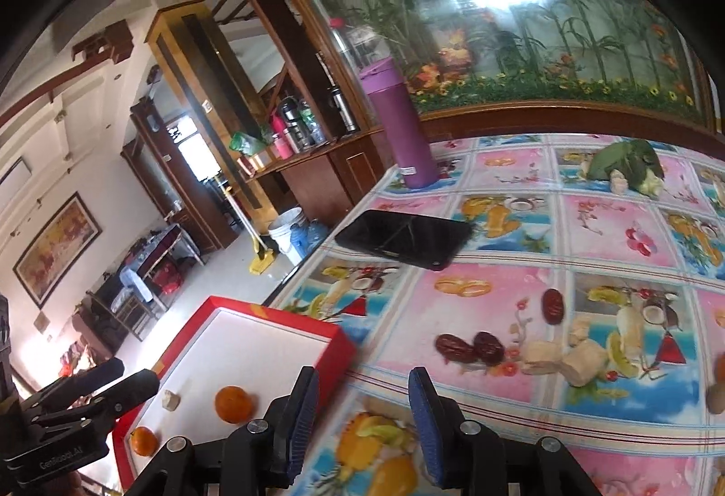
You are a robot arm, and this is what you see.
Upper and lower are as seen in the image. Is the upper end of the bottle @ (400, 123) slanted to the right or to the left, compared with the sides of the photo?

left

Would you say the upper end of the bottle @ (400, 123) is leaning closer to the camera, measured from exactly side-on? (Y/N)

Y

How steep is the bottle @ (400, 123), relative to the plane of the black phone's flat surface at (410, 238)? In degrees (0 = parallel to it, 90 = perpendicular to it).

87 degrees

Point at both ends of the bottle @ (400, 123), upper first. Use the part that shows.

(372, 62) and (424, 187)

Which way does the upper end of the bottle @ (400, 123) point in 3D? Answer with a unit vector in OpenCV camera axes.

[-0.39, -0.78, -0.49]

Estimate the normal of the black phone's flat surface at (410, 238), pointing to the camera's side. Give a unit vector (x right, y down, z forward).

[-0.36, -0.77, -0.53]

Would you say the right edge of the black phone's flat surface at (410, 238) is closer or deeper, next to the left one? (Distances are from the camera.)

closer

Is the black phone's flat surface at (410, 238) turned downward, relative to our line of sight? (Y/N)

N

